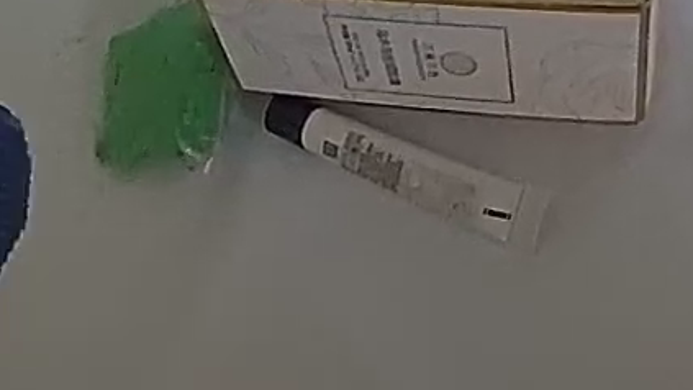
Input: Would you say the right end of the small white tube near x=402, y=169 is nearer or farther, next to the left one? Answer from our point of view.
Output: Nearer
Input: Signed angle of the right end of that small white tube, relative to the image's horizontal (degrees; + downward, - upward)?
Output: 25
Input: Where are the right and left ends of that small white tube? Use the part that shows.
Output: x=542, y=231 and x=263, y=103
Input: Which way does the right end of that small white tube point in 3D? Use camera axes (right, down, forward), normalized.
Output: [0.85, 0.42, -0.30]
